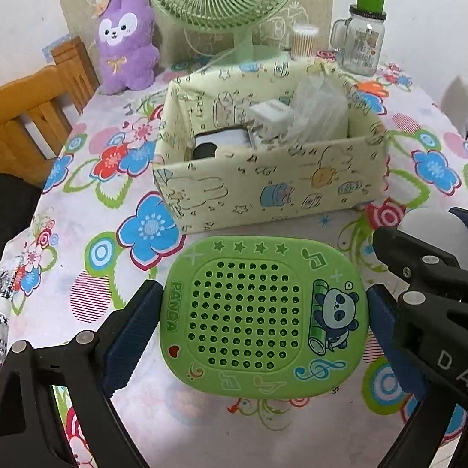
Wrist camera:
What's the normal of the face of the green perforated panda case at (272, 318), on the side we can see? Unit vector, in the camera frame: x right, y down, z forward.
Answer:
x=-0.11, y=-0.40, z=-0.91
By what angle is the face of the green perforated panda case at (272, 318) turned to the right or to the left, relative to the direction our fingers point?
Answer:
to the left by 2 degrees
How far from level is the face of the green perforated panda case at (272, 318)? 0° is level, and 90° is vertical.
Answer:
5 degrees
